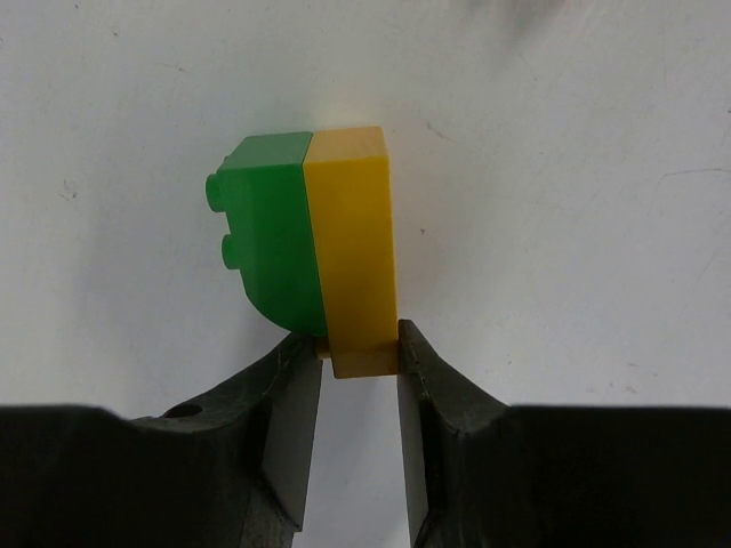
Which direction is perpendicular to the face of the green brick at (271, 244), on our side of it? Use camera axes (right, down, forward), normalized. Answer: [-0.01, 0.55, -0.83]
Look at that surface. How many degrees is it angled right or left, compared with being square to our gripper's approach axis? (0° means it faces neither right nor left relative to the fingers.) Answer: 1 degree right
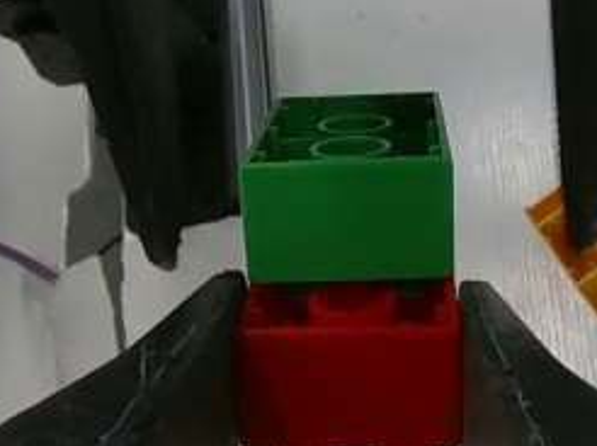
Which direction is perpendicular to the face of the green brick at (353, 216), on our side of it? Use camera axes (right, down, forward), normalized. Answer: [-0.10, 0.30, -0.95]
